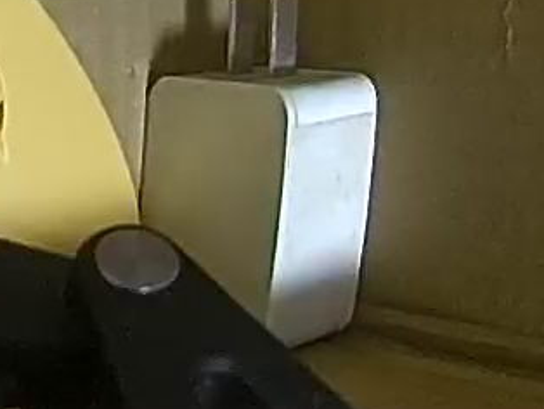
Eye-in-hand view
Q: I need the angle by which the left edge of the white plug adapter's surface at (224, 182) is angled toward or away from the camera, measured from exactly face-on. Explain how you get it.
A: Normal (right, down, forward): (-0.72, 0.13, -0.69)
Result: 49° away from the camera
